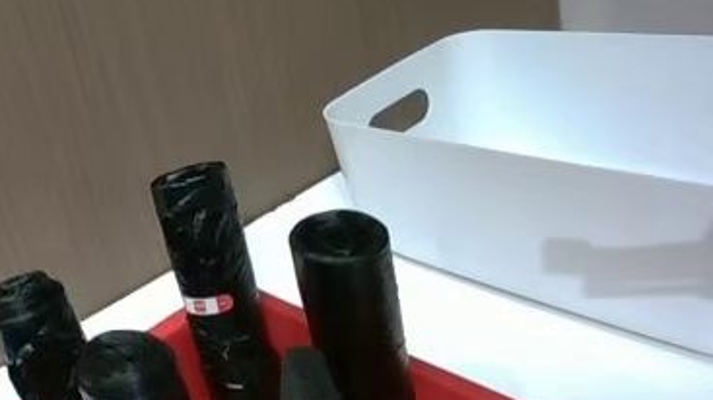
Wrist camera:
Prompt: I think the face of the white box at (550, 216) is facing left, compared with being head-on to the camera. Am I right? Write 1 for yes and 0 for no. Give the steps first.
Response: Normal (right, down, forward): x=-0.63, y=0.52, z=-0.58
Result: 1

